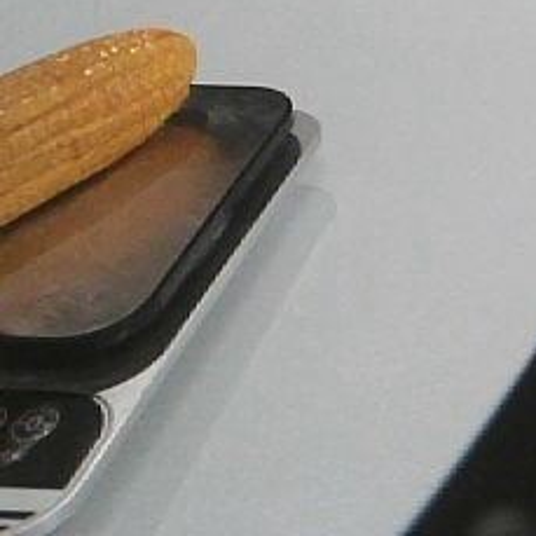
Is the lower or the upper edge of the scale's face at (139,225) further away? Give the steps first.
Normal (right, down, forward): x=-0.16, y=-0.79, z=-0.59
Result: Upper
